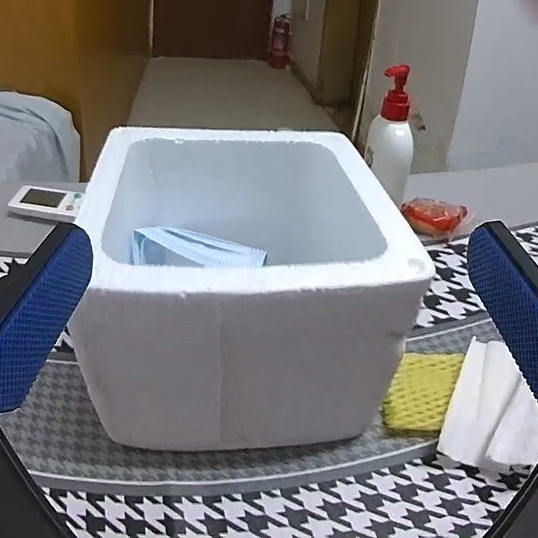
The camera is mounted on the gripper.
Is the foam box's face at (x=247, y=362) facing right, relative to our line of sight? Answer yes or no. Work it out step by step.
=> Normal (right, down, forward): x=0.15, y=0.65, z=-0.74
Result: yes
